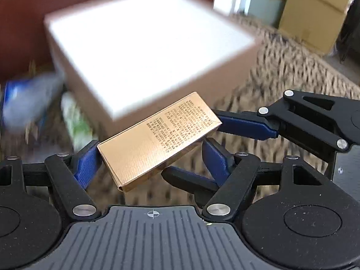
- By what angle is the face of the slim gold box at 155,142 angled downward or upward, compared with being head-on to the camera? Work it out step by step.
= Normal (right, down, forward): (0.08, -0.42, -0.90)
Result: 23° upward
